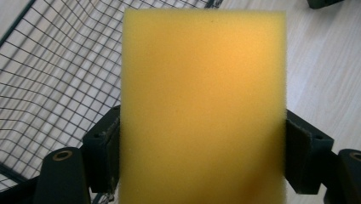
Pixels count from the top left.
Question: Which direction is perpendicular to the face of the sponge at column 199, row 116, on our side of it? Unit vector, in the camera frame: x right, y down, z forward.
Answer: [0.02, 0.04, -1.00]

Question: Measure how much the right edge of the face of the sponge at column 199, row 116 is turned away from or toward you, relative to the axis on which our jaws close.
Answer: Away by 1°

